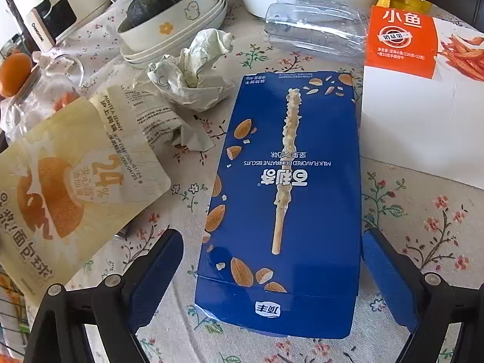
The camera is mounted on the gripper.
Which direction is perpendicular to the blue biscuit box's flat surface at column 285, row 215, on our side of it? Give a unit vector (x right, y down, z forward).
[-0.30, -0.41, -0.86]
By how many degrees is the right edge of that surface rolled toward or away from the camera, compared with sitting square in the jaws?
Toward the camera by 11 degrees
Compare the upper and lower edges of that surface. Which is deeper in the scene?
The upper edge
